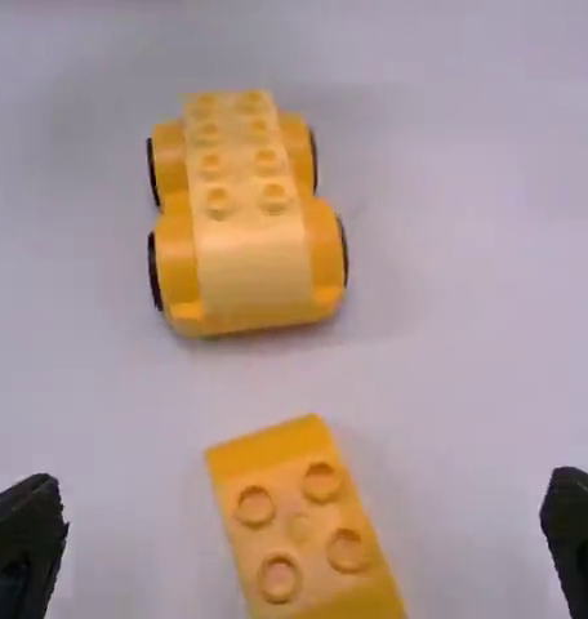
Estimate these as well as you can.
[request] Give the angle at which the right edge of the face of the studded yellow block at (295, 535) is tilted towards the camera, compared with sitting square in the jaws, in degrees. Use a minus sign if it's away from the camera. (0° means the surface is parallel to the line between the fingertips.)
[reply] -1
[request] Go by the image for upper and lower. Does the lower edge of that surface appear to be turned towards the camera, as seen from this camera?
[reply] yes
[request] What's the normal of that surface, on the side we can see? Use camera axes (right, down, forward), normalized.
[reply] x=-0.01, y=-0.56, z=-0.83
